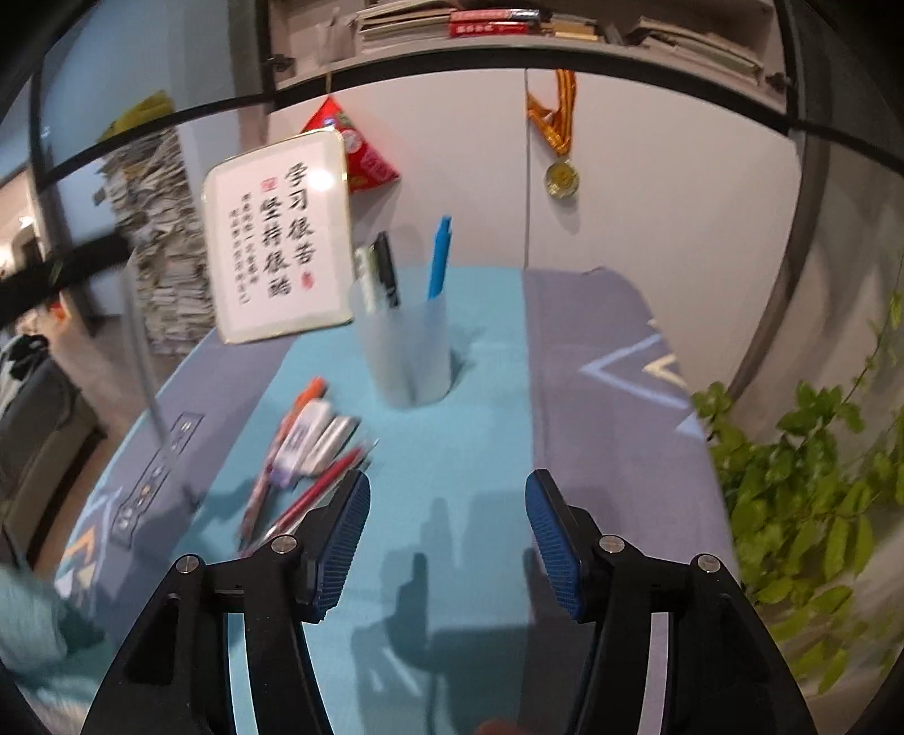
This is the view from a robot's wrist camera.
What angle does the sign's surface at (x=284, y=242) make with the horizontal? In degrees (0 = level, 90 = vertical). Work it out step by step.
Normal (right, down, forward): (0.08, 0.26, -0.96)
Up: (-0.06, -0.76, -0.65)
Result: 65°
